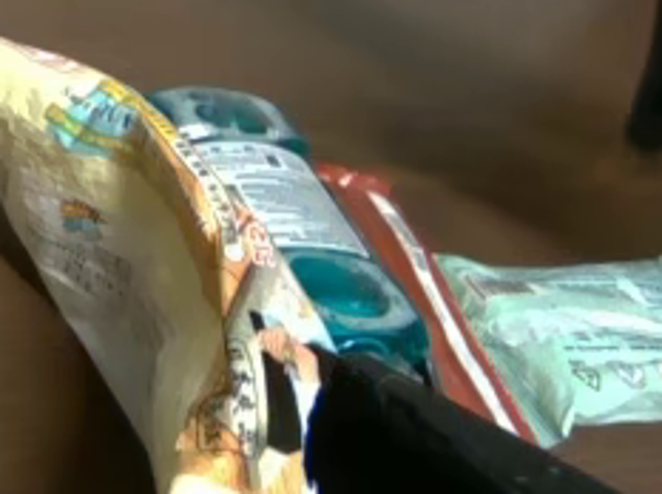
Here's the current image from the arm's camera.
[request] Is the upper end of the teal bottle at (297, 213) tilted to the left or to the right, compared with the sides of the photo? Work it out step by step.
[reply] Ends: upper (191, 65); lower (417, 381)
Result: To the left.
